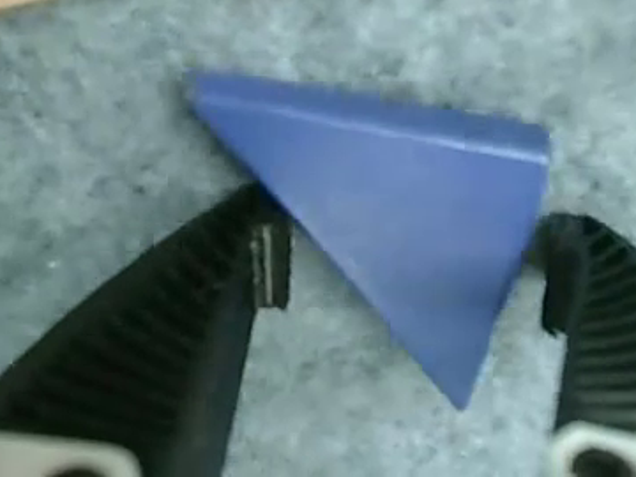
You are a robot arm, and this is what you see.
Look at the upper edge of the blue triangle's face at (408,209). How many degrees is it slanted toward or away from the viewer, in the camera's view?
35° toward
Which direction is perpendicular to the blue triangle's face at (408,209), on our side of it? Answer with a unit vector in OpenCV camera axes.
(-0.12, 0.60, -0.79)
